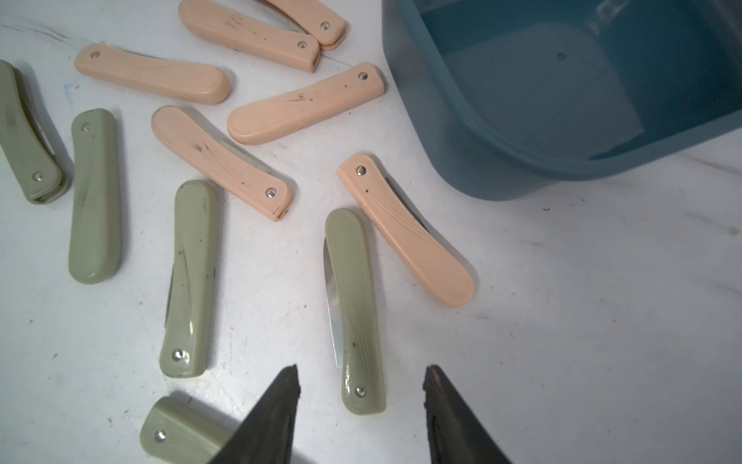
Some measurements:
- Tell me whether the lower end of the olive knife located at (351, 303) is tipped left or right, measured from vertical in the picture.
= right
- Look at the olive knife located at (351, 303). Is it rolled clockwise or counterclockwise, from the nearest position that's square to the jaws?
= counterclockwise
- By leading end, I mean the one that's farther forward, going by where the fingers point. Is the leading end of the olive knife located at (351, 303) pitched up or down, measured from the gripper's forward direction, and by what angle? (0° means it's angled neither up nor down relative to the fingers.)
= up by 51 deg
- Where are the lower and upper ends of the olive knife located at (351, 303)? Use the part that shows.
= (367, 415) and (338, 208)
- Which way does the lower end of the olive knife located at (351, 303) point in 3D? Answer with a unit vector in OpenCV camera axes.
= (0.17, 0.96, -0.20)
